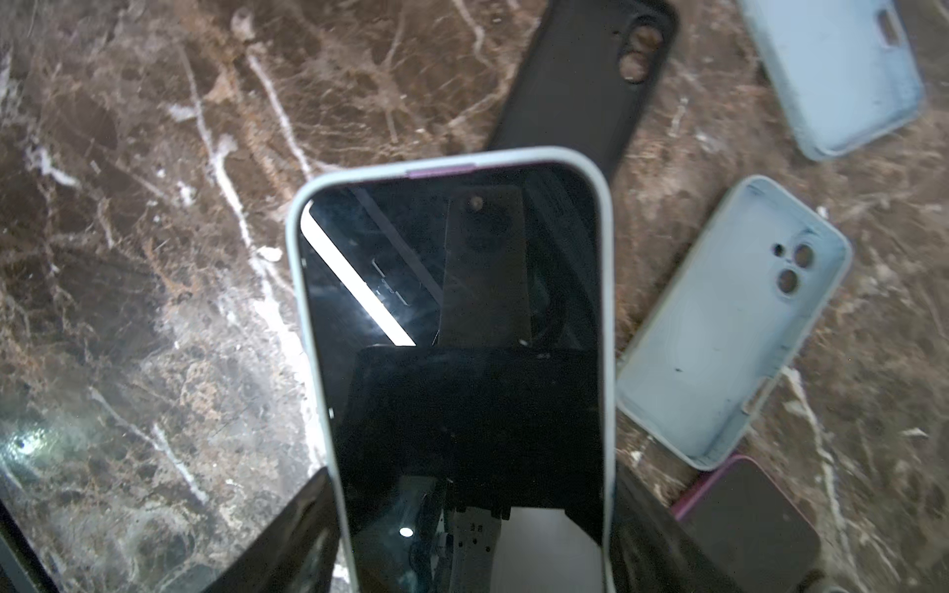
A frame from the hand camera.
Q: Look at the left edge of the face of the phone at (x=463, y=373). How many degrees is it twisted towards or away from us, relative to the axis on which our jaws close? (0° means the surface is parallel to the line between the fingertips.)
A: away from us by 4 degrees
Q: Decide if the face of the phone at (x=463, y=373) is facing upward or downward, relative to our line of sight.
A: downward
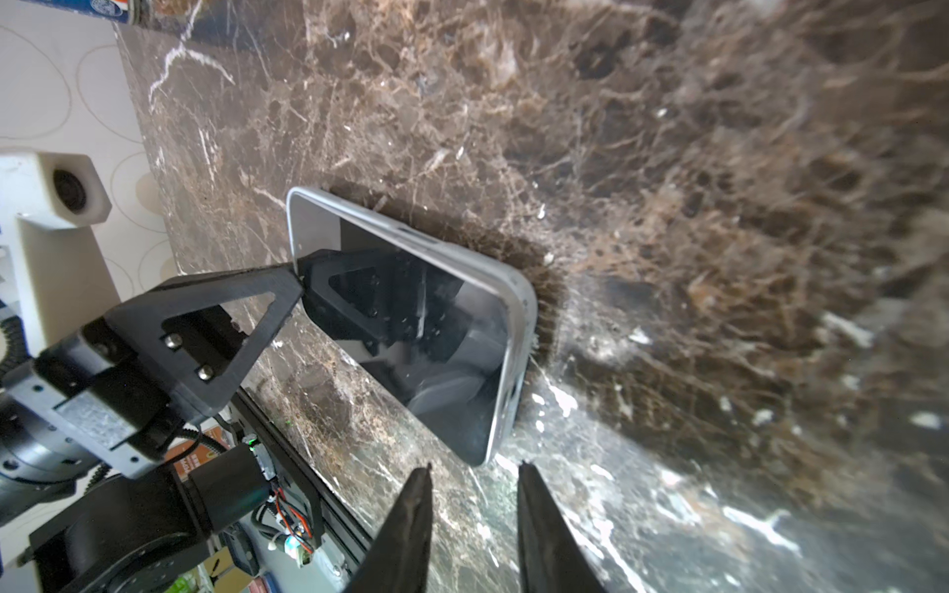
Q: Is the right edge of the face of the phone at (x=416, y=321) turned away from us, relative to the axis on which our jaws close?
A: no
